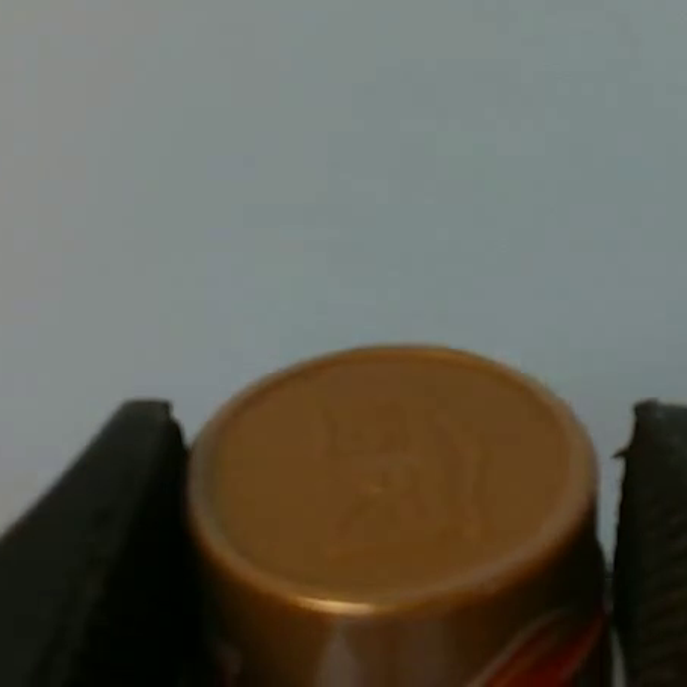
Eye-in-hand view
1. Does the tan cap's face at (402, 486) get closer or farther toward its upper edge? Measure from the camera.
Farther.
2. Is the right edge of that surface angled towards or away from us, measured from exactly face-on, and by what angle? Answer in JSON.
{"direction": "towards", "degrees": 1}
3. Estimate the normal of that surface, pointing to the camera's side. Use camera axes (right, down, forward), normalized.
[-0.03, -0.80, -0.60]
